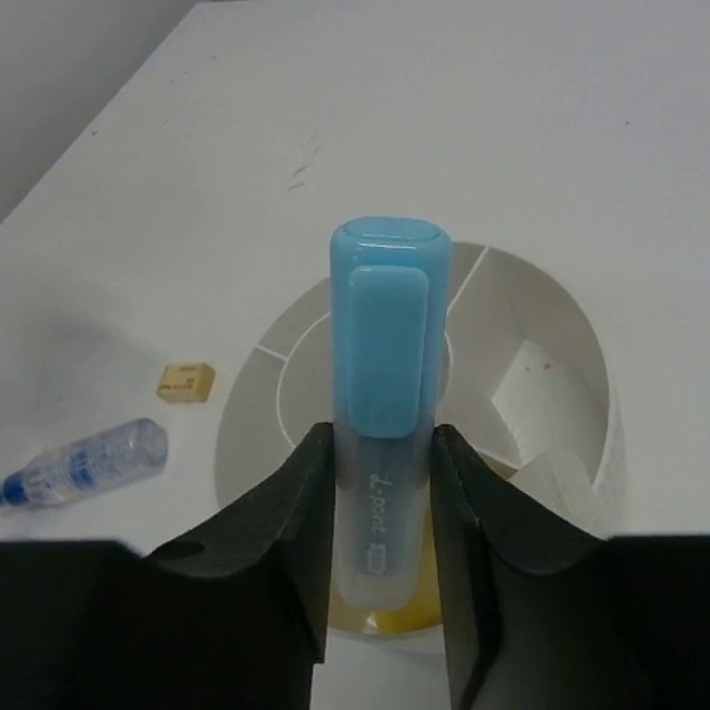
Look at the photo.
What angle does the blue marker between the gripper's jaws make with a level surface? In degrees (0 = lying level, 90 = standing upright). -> 55°.
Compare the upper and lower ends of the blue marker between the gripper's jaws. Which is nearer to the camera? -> The upper end.
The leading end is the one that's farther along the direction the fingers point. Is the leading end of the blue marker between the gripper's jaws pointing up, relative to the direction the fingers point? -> Yes.
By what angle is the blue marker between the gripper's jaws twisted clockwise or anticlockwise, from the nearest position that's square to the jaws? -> Clockwise by 3°.
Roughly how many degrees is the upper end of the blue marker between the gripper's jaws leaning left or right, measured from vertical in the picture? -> Right by 3°.
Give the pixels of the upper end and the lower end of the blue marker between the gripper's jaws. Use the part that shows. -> <394, 218> and <376, 608>
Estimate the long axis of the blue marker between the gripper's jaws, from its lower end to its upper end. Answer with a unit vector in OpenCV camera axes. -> x=0.01, y=-0.84, z=-0.54
